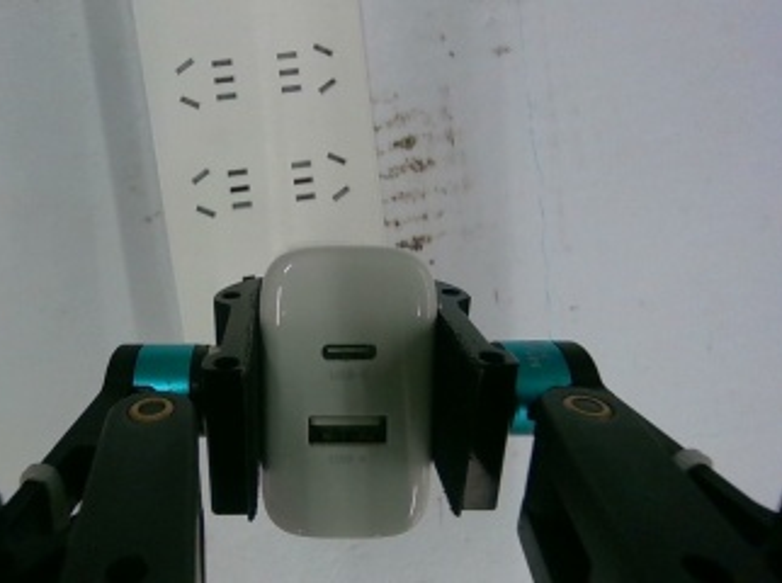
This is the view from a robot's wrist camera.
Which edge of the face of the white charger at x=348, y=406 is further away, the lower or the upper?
lower
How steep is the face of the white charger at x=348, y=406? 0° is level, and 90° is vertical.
6°
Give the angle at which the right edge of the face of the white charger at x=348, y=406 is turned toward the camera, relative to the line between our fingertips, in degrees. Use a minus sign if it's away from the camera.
2
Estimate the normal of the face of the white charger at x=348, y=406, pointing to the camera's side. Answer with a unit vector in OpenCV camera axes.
(0.17, 0.12, -0.98)
